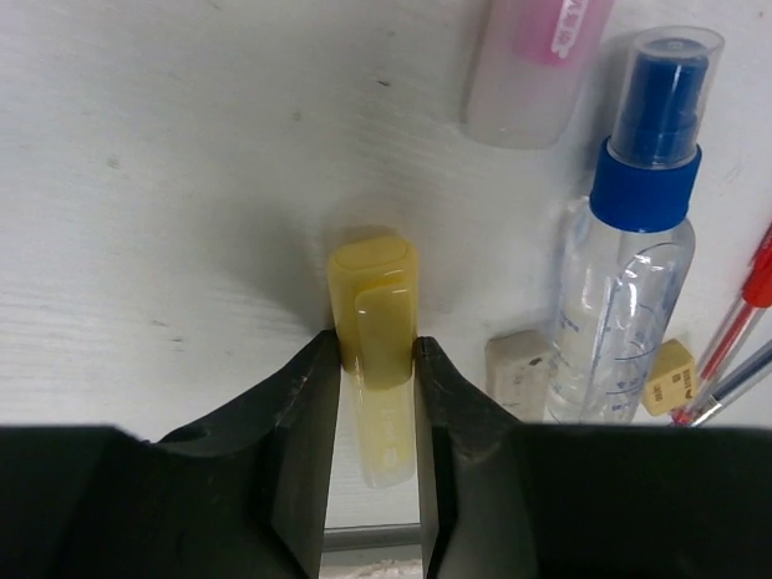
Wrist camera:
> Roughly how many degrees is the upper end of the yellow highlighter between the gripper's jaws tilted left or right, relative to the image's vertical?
Left by 5 degrees.
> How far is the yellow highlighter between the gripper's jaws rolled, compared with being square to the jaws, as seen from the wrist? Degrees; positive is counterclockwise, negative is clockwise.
3
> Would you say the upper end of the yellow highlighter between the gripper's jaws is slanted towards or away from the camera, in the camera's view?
Towards the camera.
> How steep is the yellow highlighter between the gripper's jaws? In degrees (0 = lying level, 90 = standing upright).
6 degrees.
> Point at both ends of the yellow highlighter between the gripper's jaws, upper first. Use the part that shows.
[368, 238] and [389, 486]
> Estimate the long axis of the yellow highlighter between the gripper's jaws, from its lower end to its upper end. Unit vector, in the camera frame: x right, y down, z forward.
(-0.05, -0.80, -0.60)
